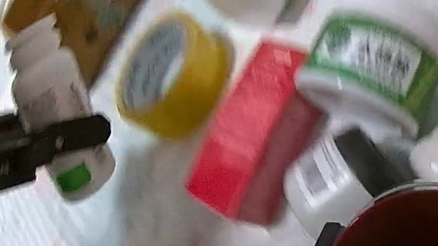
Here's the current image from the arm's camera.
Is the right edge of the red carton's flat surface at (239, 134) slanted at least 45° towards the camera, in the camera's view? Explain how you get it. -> Normal (right, down, forward): (-0.55, -0.38, -0.74)
Result: no
